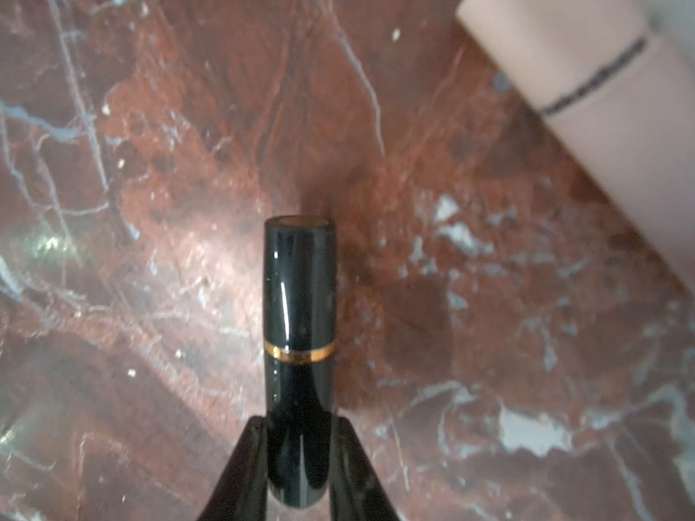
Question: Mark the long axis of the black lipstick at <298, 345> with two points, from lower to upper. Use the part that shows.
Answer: <299, 507> and <297, 216>

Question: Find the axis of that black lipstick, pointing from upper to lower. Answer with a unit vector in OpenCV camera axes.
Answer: x=-0.03, y=0.98, z=0.22

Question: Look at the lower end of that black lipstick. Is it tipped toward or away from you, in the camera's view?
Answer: away from me

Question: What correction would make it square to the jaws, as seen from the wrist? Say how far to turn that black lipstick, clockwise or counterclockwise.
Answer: turn it clockwise by 1°

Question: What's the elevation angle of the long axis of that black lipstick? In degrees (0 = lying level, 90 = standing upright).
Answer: 4°

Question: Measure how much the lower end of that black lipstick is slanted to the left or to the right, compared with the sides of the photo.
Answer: 0°

